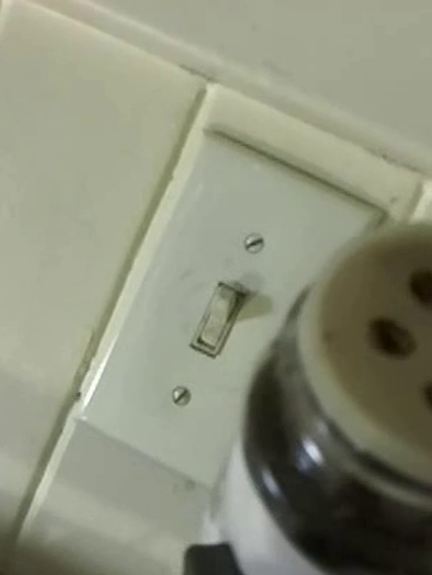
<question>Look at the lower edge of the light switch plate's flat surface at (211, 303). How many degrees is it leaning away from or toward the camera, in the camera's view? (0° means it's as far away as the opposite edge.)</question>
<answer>0°</answer>
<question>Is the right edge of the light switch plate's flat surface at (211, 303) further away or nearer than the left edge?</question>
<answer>nearer</answer>
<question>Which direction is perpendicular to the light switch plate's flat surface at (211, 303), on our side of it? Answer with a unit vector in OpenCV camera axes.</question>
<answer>x=-0.14, y=-0.02, z=-0.99</answer>
